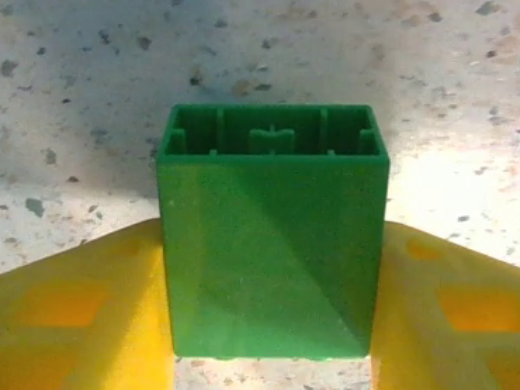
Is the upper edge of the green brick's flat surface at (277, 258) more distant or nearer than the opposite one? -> nearer
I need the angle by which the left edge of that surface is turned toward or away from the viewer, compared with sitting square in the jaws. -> toward by 1°
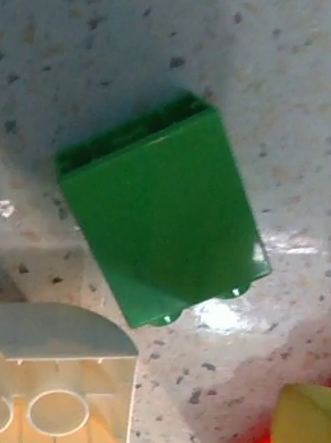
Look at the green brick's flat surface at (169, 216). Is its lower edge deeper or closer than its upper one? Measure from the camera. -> deeper
